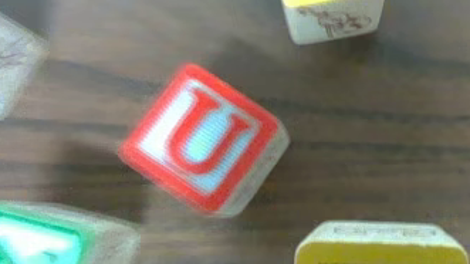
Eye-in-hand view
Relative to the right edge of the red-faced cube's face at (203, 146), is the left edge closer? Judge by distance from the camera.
no
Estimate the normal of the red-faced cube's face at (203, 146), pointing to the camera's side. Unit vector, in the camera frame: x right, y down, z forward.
[-0.19, -0.18, -0.96]
